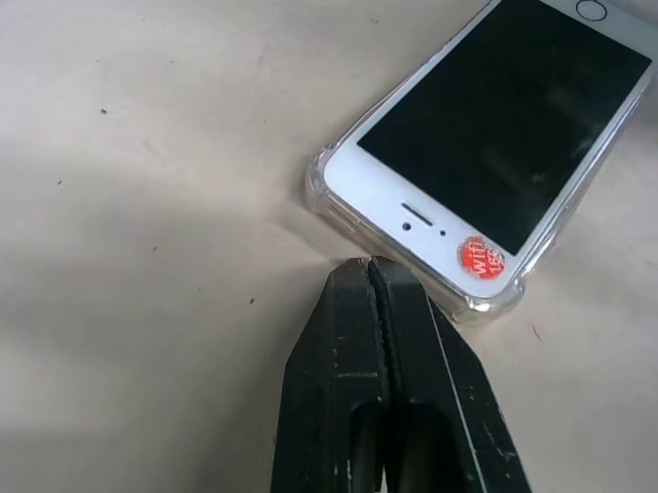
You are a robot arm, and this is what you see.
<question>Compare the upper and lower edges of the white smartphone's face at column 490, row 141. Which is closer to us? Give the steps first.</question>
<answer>Normal (right, down, forward): (0.07, -0.40, -0.92)
Result: lower</answer>
